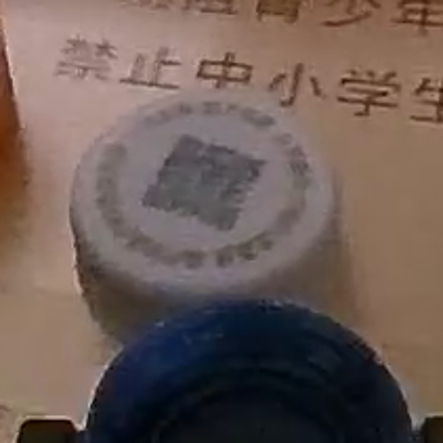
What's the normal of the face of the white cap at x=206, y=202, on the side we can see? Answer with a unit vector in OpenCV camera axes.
(-0.10, -0.54, -0.83)

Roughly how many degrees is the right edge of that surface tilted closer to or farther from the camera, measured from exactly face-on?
7 deg closer to the camera

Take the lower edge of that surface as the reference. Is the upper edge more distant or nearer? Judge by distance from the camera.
more distant

